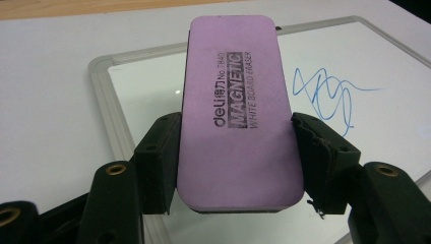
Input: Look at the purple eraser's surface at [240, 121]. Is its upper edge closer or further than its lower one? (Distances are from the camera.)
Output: further
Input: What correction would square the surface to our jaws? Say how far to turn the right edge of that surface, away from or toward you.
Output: turn it toward me by 1°
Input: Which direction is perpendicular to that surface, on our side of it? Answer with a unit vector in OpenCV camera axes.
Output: [0.02, -0.43, -0.90]
